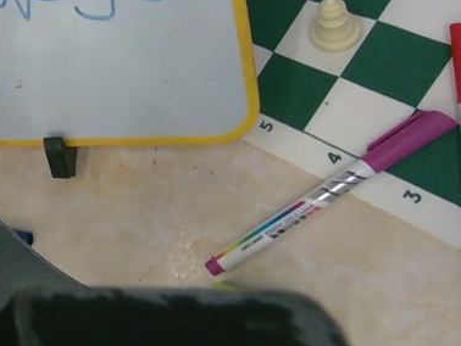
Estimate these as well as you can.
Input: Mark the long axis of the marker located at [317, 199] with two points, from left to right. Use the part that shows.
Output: [209, 271] and [445, 114]
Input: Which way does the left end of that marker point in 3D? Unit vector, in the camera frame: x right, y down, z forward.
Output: [-0.77, 0.64, 0.03]
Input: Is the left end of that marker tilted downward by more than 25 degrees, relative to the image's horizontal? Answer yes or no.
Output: Yes
